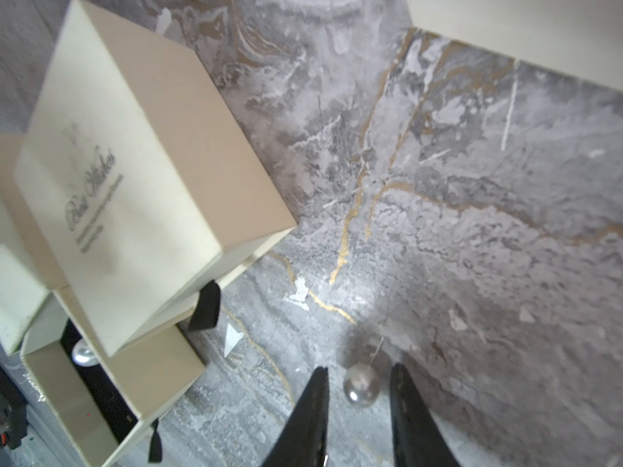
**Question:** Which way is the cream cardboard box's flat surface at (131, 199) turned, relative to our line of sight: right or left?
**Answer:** left

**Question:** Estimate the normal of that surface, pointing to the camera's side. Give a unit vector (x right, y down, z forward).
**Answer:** x=-0.52, y=0.17, z=-0.84

